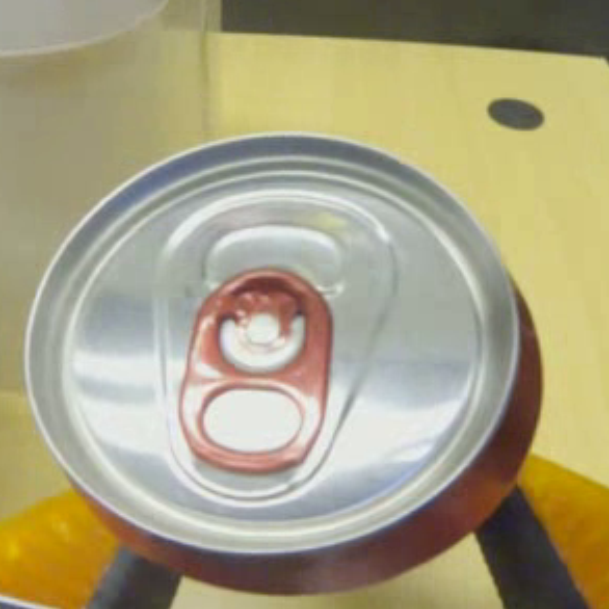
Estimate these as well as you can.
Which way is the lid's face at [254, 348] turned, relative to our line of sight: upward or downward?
up

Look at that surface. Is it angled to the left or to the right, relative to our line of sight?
left

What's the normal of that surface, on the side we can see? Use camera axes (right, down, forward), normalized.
(-0.15, -0.29, -0.95)

